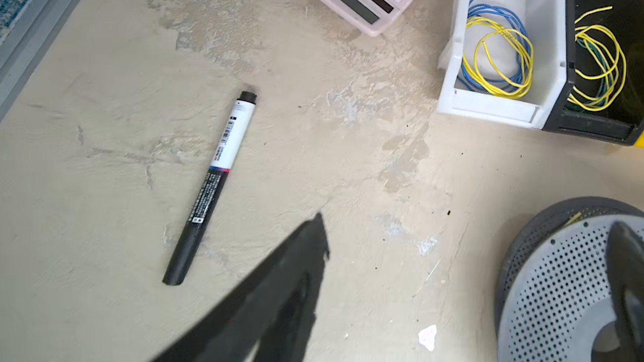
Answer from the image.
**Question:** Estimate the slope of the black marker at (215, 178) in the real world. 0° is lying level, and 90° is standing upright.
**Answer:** 1°.

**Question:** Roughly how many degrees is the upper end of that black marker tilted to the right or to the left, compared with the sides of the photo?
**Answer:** 22° to the right.

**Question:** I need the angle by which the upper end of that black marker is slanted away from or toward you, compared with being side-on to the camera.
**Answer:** 3° toward me.

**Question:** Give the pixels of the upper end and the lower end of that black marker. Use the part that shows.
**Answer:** (250, 92) and (172, 285)

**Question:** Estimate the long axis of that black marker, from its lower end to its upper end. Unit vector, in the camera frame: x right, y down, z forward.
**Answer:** (0.24, -0.97, -0.01)

